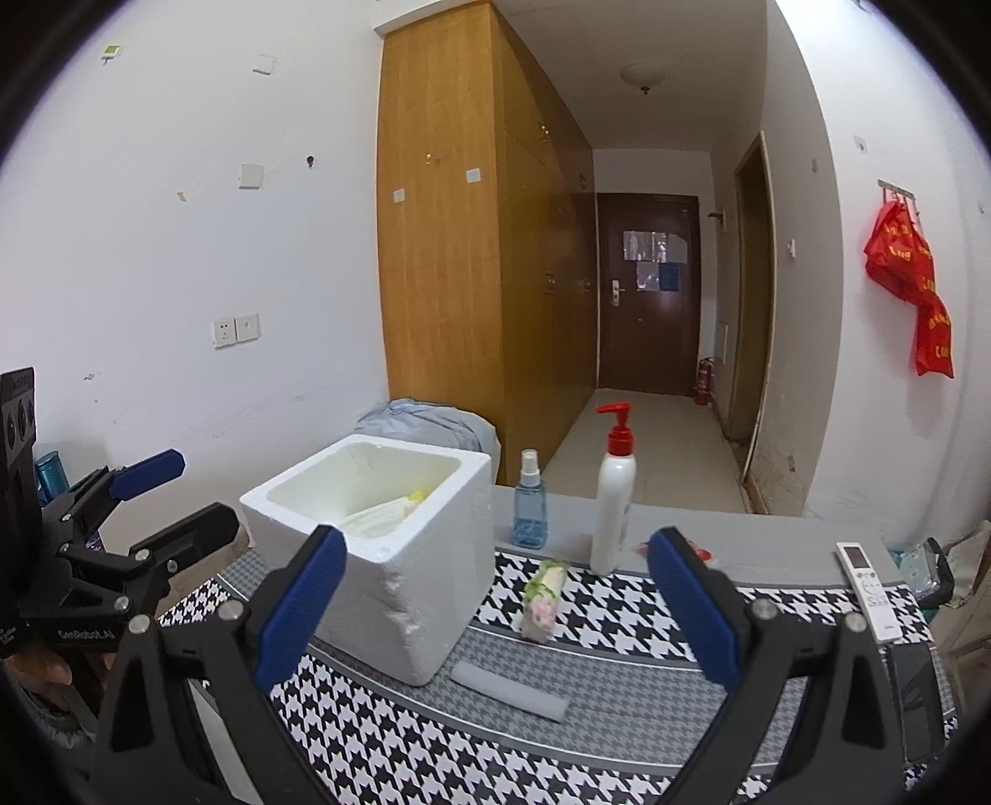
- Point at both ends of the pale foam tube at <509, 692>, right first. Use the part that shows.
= <567, 712> and <452, 667>
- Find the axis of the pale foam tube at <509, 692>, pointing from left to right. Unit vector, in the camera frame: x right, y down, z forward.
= (0.88, 0.11, -0.47)
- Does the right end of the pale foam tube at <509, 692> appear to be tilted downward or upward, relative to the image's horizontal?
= down
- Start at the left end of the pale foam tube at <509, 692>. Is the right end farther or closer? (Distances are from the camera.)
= closer
